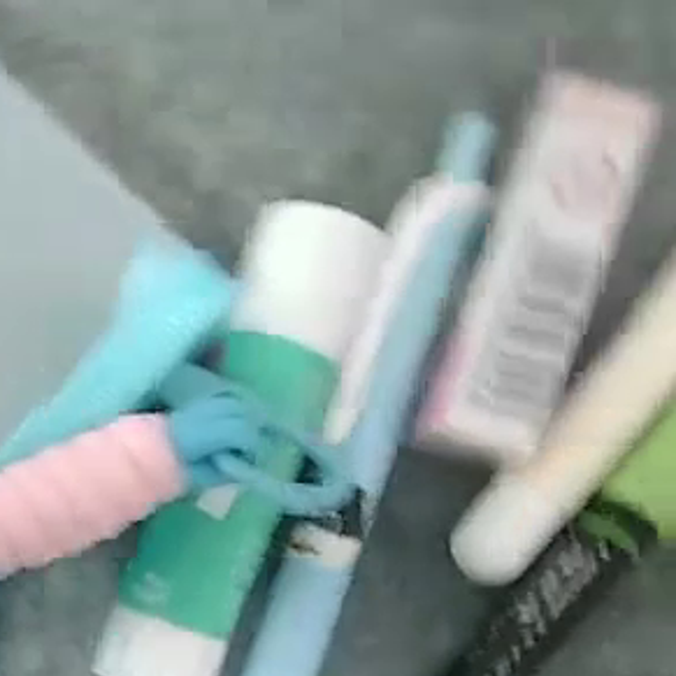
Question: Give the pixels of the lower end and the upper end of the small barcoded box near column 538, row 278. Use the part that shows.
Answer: column 474, row 458 and column 606, row 78

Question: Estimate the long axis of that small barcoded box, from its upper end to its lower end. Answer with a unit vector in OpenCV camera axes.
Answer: (-0.28, 0.91, -0.31)

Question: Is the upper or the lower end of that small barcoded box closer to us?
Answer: The lower end.

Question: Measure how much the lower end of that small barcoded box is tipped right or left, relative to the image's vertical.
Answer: Left by 19 deg.

